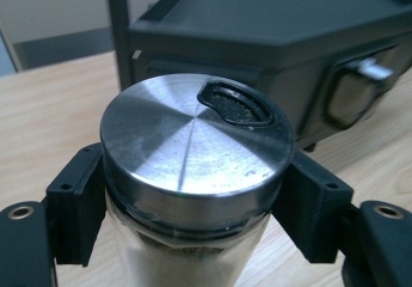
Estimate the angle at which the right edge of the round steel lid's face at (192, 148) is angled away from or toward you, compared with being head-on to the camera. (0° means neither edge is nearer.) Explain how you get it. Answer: Normal (right, down, forward): (0.15, -0.72, -0.68)
Result: 9° away
